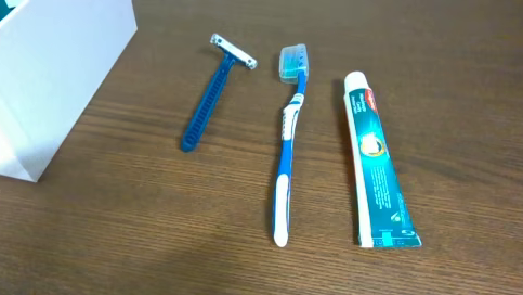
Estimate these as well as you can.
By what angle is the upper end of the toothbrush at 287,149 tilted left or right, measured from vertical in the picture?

Right by 7 degrees.

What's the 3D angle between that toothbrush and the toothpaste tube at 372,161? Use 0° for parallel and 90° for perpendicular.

11 degrees.

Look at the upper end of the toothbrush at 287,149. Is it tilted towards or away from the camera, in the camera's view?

Away.

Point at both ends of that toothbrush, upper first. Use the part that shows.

300,44 and 276,246

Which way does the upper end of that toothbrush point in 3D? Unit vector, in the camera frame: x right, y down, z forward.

[0.12, -0.73, 0.67]

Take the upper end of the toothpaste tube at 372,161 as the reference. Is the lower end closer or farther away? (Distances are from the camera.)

Closer.

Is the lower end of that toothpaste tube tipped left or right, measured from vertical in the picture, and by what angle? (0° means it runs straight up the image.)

Right by 12 degrees.

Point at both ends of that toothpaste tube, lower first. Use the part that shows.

390,250 and 354,71

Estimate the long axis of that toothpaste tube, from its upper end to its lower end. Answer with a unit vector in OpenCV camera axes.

[0.03, 0.82, -0.58]

